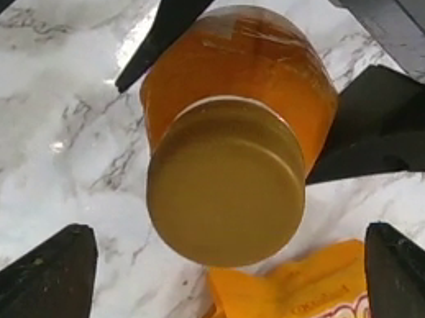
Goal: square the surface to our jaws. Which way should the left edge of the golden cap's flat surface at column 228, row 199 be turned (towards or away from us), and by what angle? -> Turn it 1° away from us.
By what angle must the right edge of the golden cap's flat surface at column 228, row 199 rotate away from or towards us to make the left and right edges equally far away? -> 0°.
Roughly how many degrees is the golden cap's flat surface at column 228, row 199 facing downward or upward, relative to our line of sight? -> 30° down.
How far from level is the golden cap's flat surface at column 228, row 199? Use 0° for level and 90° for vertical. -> 33°.
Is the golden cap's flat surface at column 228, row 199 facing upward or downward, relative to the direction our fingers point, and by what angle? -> 23° up.
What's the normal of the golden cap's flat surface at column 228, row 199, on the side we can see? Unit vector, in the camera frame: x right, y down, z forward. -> x=-0.03, y=0.45, z=-0.89
